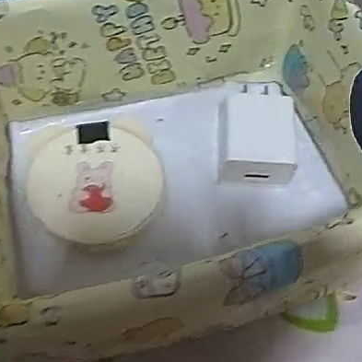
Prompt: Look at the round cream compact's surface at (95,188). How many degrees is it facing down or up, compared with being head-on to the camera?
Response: 27° up

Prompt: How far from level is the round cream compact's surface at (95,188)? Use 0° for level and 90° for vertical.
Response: 3°

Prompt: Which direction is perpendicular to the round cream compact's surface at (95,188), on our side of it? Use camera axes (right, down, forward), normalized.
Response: x=0.02, y=-0.46, z=-0.88

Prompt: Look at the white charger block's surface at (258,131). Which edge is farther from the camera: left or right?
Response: right

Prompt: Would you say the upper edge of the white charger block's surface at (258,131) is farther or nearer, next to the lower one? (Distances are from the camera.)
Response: farther

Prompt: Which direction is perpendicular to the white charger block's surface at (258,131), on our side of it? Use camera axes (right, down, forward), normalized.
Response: x=0.08, y=-0.46, z=-0.88

